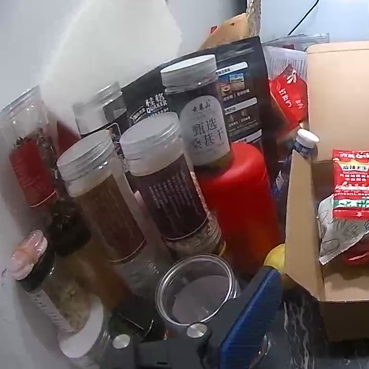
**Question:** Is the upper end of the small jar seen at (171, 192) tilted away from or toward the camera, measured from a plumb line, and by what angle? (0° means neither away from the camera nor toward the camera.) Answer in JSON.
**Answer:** {"direction": "none", "degrees": 0}

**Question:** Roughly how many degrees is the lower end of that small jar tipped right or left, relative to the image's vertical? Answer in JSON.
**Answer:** {"direction": "right", "degrees": 23}

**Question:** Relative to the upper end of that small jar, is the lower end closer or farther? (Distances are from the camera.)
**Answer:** Farther

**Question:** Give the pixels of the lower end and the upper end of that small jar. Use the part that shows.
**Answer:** (206, 262) and (145, 118)

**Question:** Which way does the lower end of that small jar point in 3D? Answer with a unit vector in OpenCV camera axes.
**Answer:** x=0.35, y=0.82, z=0.45

